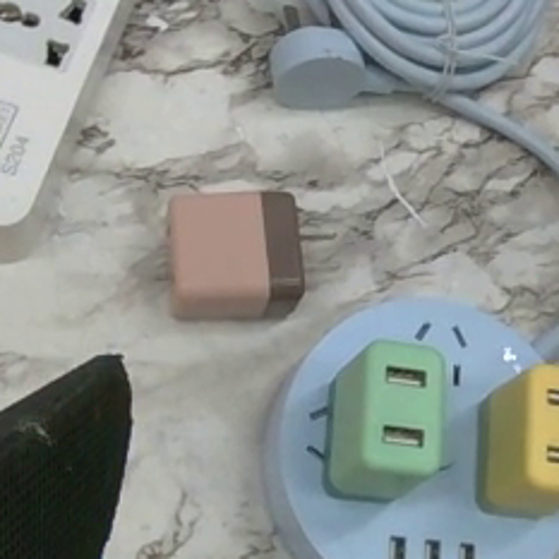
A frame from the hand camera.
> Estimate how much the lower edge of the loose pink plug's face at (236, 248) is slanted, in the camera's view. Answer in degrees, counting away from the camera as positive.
-23
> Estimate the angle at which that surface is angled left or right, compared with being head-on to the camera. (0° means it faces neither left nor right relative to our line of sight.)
Right by 7°.
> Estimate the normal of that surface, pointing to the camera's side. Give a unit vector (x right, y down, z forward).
[0.15, -0.35, -0.92]
